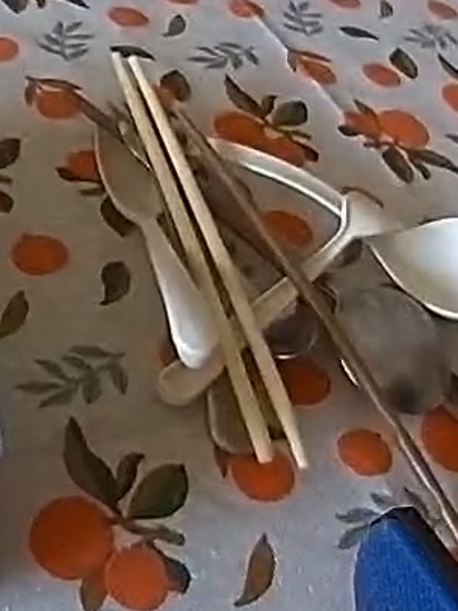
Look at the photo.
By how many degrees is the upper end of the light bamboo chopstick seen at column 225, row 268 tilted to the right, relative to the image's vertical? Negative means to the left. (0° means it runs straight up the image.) -23
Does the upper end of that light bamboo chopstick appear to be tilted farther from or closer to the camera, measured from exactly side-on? farther
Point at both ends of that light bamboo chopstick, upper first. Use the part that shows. column 136, row 71 and column 305, row 468
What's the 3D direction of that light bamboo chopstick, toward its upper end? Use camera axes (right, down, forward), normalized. x=-0.34, y=-0.80, z=0.49
